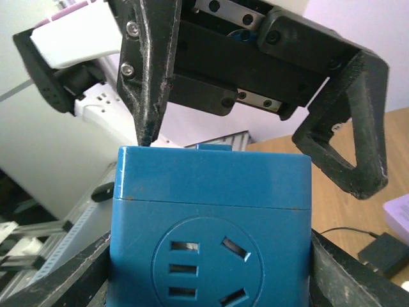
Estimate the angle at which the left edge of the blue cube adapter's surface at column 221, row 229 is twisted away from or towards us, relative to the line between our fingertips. 1° towards
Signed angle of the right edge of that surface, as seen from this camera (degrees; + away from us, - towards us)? 4
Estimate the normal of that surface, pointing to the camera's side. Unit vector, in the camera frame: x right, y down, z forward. x=0.00, y=-0.08, z=-1.00
